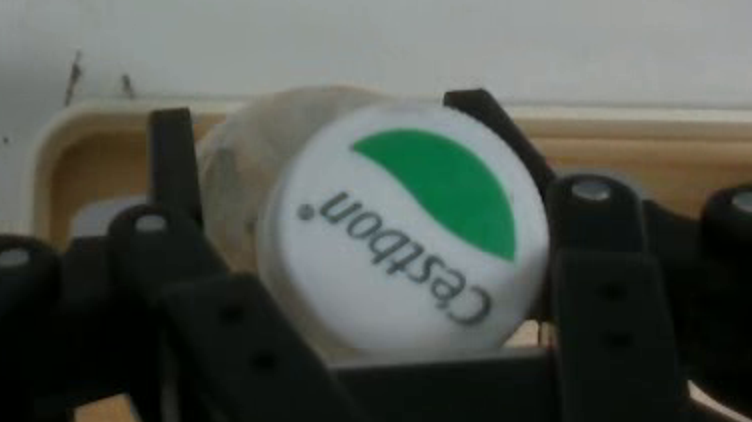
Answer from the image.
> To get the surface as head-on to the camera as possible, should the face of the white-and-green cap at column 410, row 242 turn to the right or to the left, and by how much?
turn it to the left by 1°
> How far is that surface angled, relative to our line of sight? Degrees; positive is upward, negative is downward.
24
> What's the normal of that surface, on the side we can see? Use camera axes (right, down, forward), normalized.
[-0.01, -0.43, -0.90]
